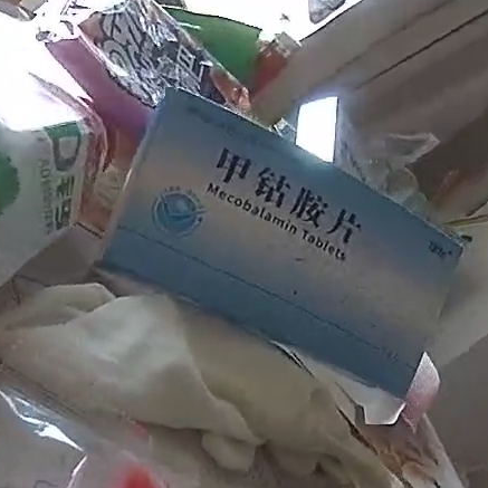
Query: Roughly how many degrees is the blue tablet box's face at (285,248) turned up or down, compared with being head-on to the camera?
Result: Up by 2 degrees
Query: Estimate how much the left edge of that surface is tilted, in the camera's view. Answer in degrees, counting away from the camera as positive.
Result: -24
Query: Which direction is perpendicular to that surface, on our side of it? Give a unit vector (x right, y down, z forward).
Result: (0.35, -0.04, -0.93)
